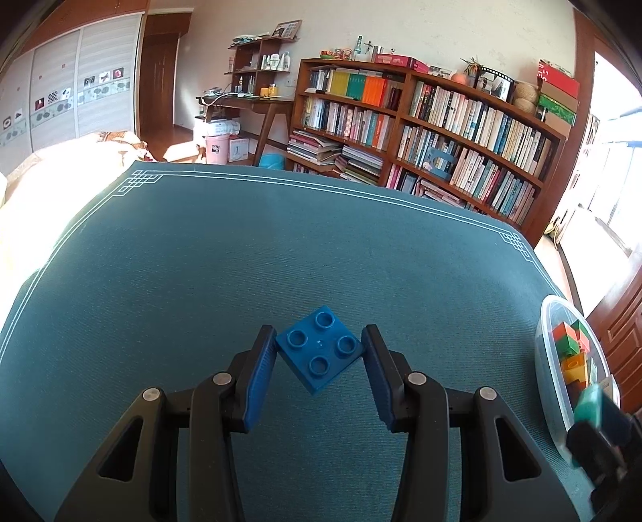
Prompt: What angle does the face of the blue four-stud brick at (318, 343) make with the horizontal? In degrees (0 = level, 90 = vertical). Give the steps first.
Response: Normal (right, down, forward): [0.02, -0.60, -0.80]
Up: [0.17, -0.72, -0.67]
Result: 13°.

